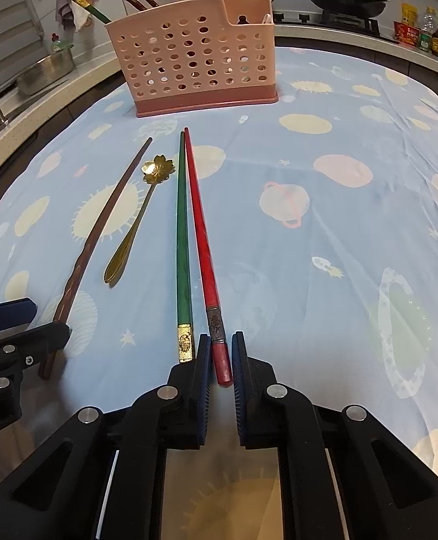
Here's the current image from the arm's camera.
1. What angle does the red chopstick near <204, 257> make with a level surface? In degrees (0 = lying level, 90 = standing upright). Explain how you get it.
Ends: lower <226, 387>; upper <186, 128>
Axis, upper to lower (right, down, forward): [0.16, 0.83, -0.53]
Up: [-0.14, -0.50, -0.85]
Result: 0 deg
